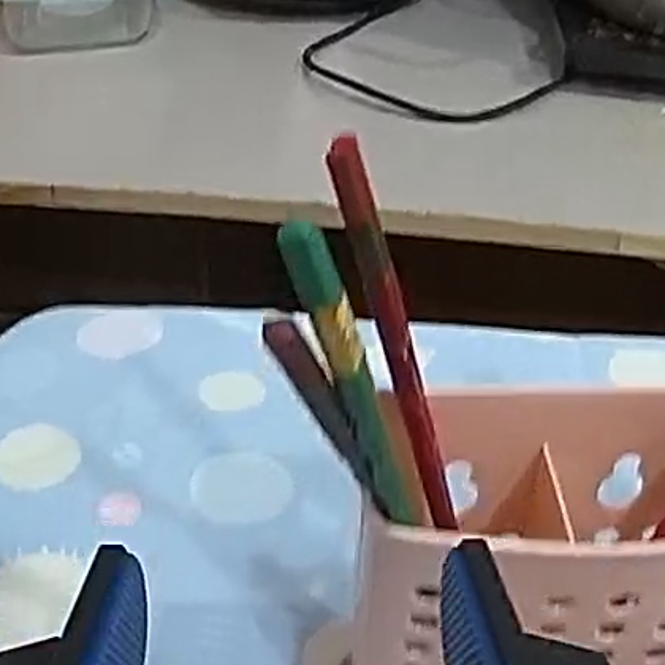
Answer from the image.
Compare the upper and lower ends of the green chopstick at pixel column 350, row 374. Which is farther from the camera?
Lower
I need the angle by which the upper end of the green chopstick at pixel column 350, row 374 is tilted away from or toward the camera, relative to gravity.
8° toward
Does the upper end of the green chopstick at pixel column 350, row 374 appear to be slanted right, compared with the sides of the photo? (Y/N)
N
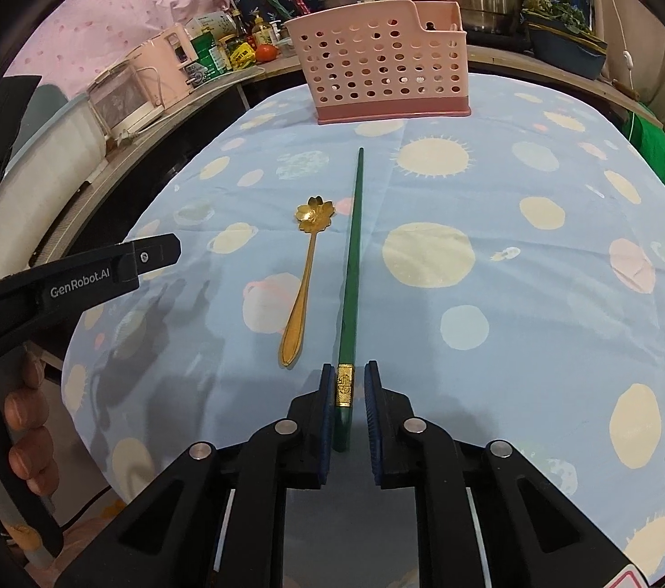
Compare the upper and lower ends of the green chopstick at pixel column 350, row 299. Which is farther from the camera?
Upper
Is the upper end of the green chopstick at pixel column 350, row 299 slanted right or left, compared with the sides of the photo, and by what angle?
4° right
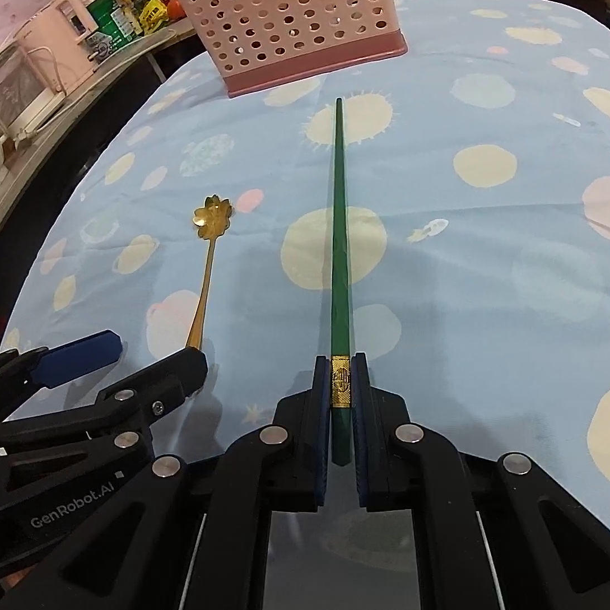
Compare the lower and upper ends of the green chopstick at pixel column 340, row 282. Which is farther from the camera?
Upper
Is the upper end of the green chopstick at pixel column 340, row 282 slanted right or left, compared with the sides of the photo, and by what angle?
1° left
